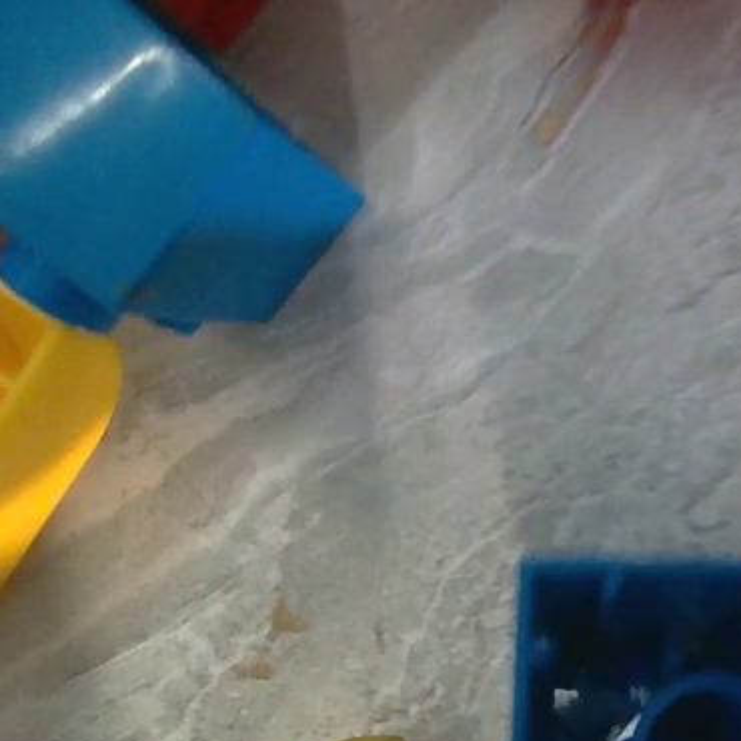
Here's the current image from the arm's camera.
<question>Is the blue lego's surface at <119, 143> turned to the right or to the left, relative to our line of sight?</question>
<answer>left</answer>
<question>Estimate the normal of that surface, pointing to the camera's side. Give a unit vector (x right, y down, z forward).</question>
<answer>x=-0.20, y=0.07, z=-0.98</answer>
